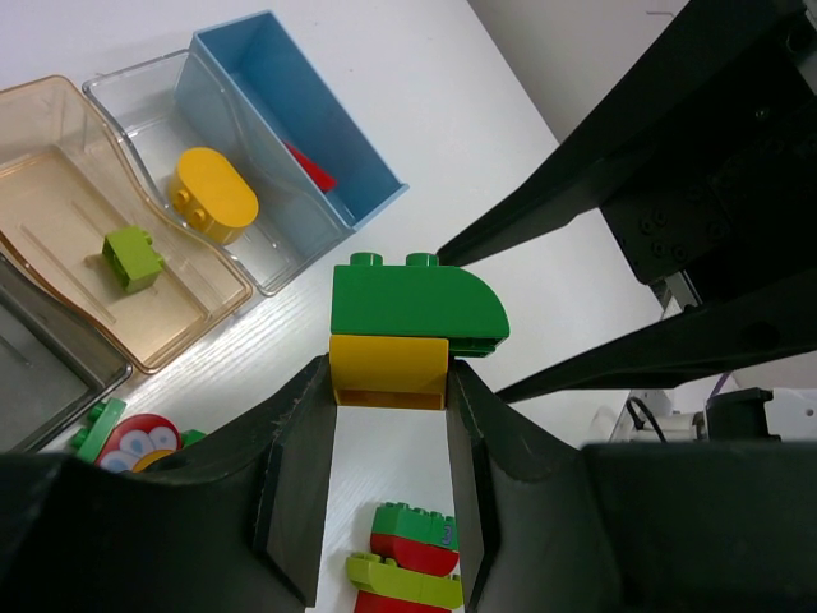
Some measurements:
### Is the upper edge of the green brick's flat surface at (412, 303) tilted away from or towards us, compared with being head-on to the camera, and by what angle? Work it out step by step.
Normal (right, down, forward): x=-0.06, y=-0.19, z=-0.98
Result: Away by 12 degrees

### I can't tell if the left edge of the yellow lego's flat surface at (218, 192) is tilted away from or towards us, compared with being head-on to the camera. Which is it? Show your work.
Normal (right, down, forward): x=0.57, y=-0.27, z=-0.77
Result: Towards

